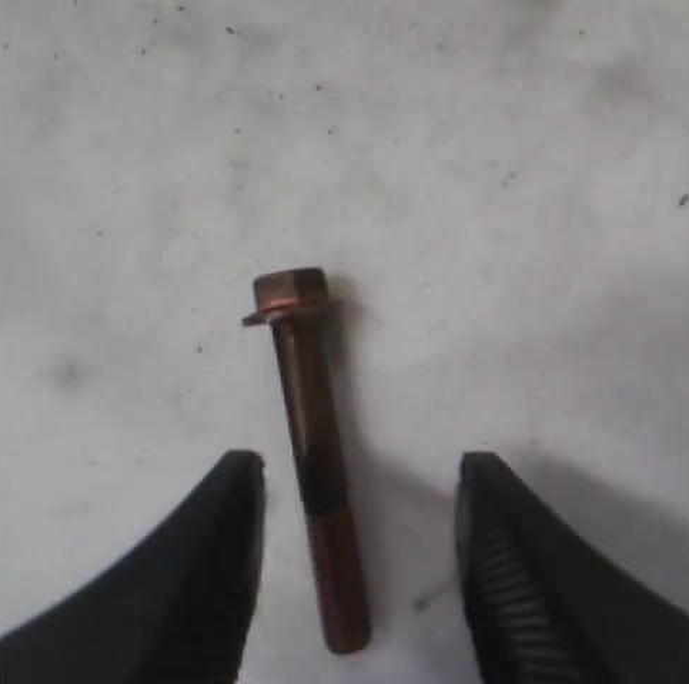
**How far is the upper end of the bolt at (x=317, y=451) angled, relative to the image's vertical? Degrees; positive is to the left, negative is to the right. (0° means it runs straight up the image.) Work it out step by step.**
Ends: upper (x=286, y=271); lower (x=351, y=652)
Result: 10

